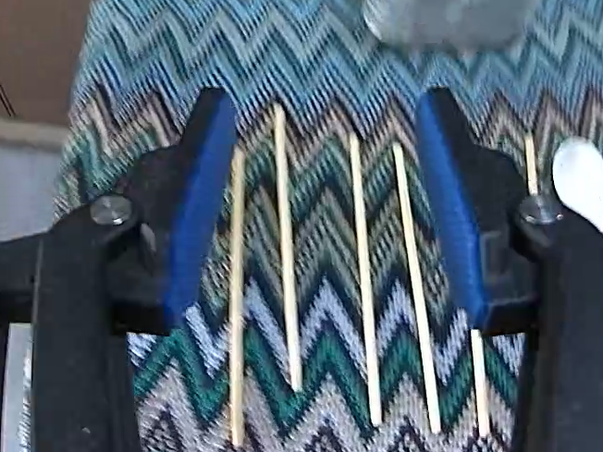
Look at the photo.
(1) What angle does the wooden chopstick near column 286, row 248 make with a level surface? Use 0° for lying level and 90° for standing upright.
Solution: 2 degrees.
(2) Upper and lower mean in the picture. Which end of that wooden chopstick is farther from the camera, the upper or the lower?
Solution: The upper end.
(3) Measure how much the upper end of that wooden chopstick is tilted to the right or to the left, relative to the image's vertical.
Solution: To the left by 4 degrees.
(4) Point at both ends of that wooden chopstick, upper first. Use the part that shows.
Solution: column 278, row 103 and column 297, row 391
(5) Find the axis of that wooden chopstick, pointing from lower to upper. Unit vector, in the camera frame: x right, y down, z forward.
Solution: x=-0.06, y=-0.93, z=0.35
